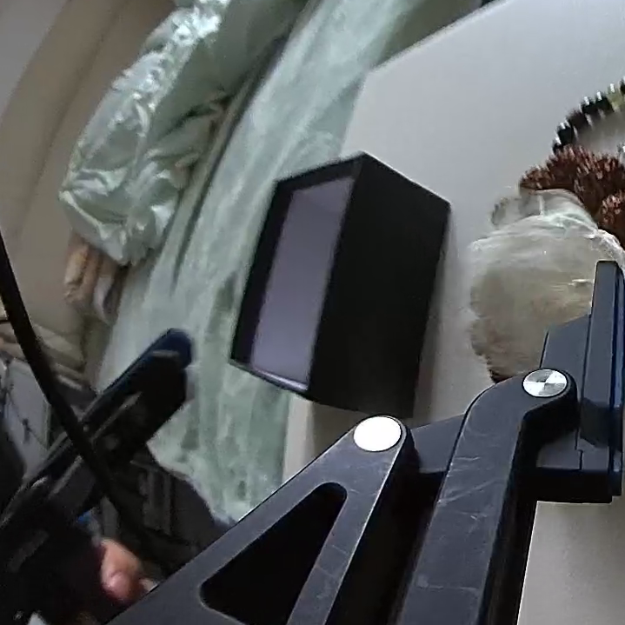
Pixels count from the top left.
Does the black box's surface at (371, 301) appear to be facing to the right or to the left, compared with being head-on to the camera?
to the right
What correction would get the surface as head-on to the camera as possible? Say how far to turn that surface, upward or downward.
turn it 1° upward
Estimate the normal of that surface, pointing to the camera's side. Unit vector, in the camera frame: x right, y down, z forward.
(0.46, 0.05, -0.89)
